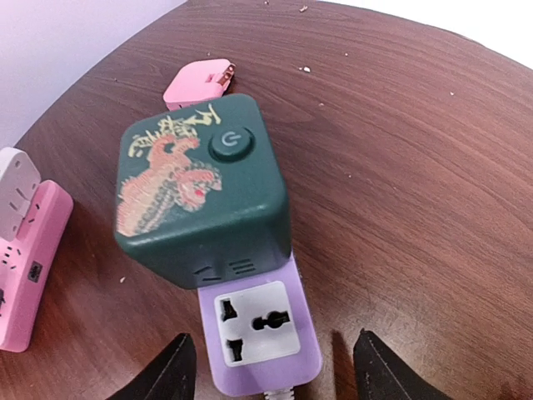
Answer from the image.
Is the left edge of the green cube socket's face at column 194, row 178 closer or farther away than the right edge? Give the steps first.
Normal (right, down, forward): [-0.09, -0.48, -0.87]
Result: farther away
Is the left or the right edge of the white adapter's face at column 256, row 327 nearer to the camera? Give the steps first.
Normal (right, down, forward): [-0.17, -0.51, -0.84]
Result: right
